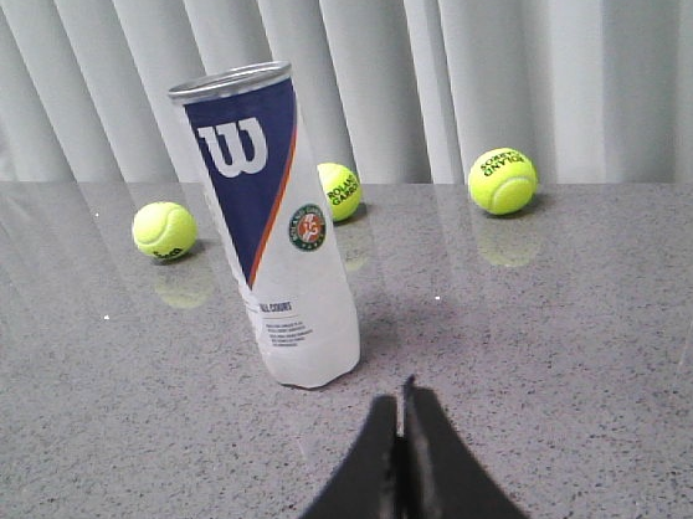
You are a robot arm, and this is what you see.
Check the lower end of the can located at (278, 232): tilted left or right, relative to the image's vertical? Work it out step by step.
Ends: lower (321, 385); upper (232, 69)
Result: Right.

